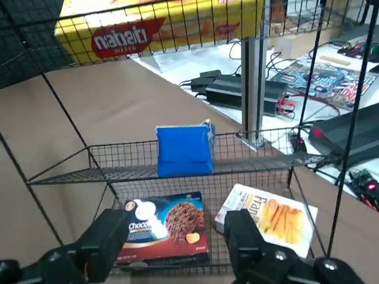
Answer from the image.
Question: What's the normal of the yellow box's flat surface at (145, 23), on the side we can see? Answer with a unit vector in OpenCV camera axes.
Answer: x=0.01, y=0.82, z=-0.58

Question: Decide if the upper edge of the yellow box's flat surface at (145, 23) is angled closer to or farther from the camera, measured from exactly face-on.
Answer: Closer

